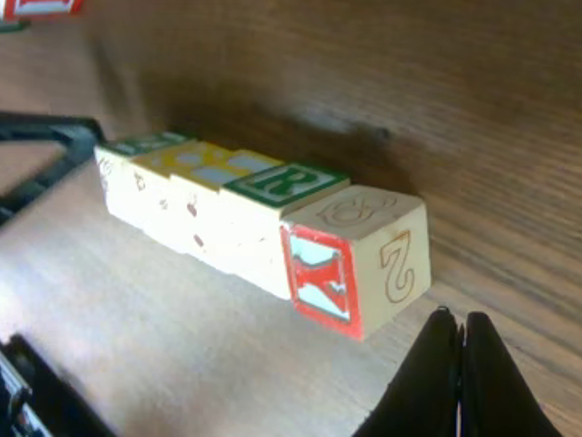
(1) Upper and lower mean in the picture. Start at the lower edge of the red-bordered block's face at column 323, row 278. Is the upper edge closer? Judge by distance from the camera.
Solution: Yes
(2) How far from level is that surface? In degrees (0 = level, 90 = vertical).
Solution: 0 degrees
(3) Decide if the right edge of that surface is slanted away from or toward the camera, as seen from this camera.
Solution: Toward the camera
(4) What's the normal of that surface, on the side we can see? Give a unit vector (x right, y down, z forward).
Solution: [-0.77, 0.36, -0.53]
